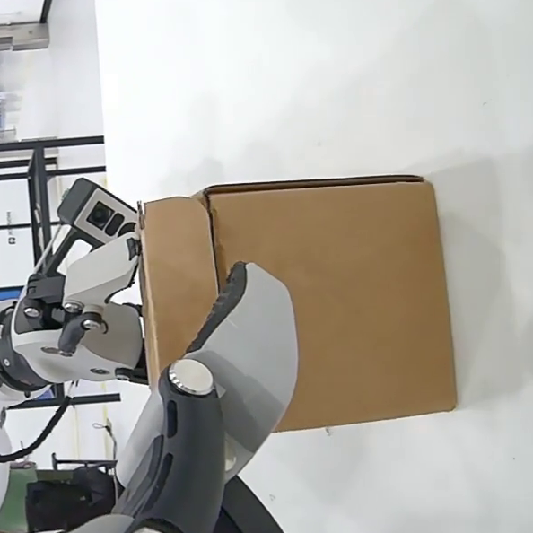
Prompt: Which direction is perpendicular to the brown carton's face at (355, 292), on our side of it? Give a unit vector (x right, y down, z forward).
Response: (0.47, -0.02, -0.88)

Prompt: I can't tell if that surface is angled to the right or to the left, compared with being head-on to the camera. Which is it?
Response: right

